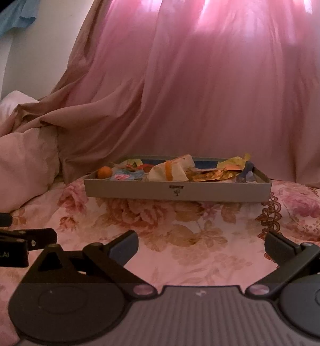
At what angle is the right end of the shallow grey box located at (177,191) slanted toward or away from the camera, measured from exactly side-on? 9 deg toward
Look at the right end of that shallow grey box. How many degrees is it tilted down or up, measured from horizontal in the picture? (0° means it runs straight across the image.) 2 deg down
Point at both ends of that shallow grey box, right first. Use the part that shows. (271,193) and (84,188)
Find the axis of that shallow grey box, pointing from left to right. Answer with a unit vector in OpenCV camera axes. (0.98, 0.02, -0.21)
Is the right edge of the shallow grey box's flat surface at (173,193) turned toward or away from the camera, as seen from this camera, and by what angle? 9 deg toward
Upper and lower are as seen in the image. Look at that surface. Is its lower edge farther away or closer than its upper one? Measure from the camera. farther away
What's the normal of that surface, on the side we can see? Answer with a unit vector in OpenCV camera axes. (-0.20, 0.33, -0.92)
